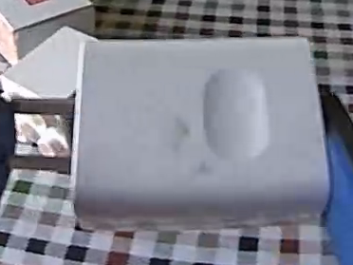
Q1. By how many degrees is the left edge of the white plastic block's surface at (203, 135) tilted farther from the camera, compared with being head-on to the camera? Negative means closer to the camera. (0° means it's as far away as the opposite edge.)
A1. -4

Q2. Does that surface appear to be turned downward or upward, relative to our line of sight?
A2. upward

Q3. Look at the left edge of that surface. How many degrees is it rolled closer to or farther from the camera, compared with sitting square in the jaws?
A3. 1° farther from the camera

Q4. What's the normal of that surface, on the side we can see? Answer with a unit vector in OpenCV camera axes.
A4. (0.03, -0.37, -0.93)

